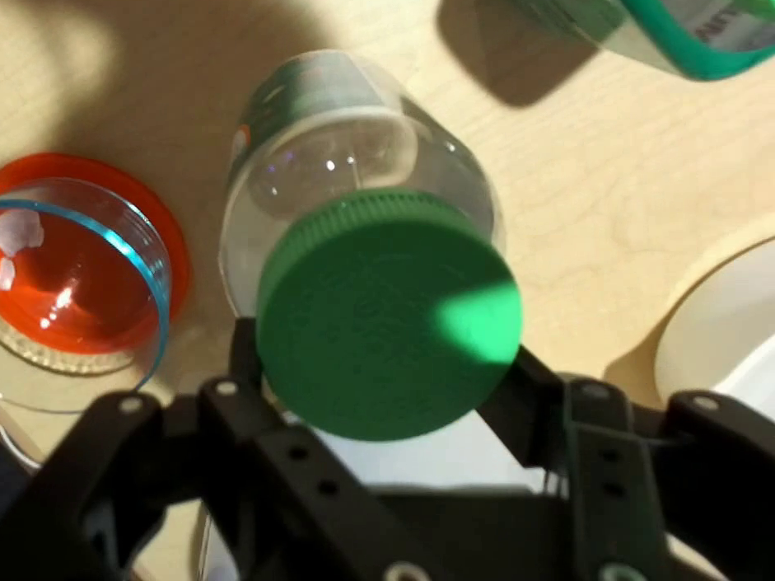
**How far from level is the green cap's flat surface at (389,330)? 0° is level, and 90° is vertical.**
5°

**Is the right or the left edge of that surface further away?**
right

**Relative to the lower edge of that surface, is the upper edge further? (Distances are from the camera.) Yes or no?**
no

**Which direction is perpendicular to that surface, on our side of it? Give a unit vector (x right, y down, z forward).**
[0.19, 0.43, -0.88]

